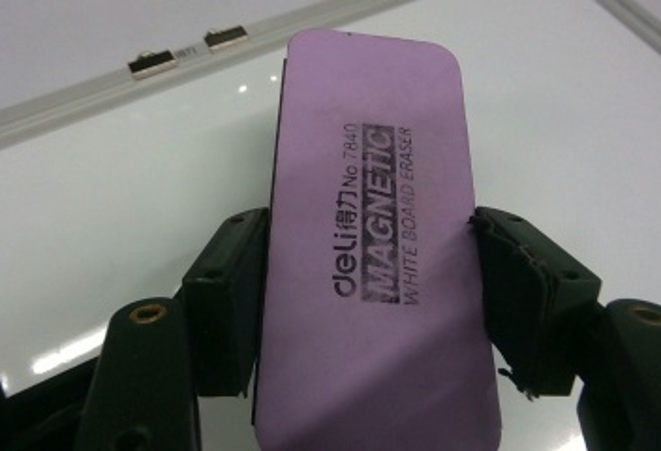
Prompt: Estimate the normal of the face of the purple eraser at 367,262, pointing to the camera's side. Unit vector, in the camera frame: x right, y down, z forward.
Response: [0.10, -0.37, -0.92]

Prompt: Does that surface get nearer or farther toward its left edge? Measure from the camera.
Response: Nearer.

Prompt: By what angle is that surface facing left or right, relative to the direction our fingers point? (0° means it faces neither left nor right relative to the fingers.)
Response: Right by 8°.

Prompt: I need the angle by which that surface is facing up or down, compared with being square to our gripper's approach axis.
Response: Up by 39°.

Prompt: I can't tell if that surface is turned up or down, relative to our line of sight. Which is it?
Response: Up.

